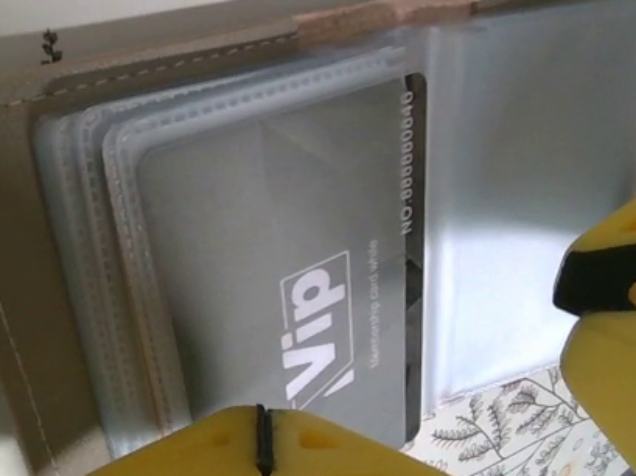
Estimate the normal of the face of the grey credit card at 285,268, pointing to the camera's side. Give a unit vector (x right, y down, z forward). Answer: [0.61, 0.34, -0.72]
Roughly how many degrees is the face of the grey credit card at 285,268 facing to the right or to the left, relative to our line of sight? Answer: 38° right.
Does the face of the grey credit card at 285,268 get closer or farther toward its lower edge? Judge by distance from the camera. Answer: Farther.
